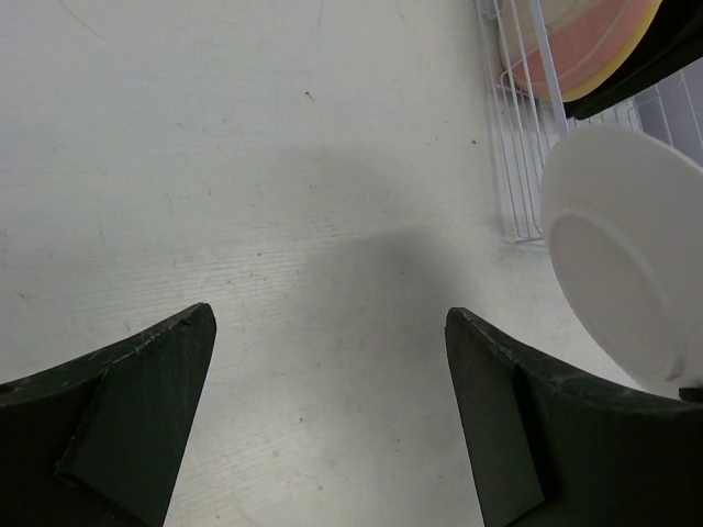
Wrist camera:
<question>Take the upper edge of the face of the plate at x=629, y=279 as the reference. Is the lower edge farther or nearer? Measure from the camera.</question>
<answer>farther</answer>
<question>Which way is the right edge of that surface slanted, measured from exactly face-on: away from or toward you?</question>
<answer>toward</answer>
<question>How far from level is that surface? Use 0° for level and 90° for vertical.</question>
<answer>68 degrees</answer>
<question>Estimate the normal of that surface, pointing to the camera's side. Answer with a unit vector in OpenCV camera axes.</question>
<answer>x=-0.91, y=0.40, z=-0.14</answer>
